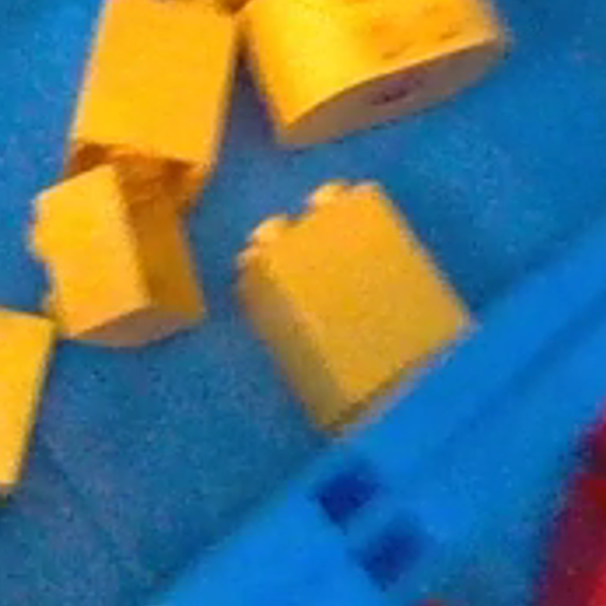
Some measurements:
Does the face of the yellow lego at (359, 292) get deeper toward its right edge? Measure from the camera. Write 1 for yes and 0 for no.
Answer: 1
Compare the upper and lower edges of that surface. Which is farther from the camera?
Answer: The upper edge.
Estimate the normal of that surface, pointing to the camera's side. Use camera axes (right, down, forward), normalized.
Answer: x=0.18, y=-0.30, z=-0.94
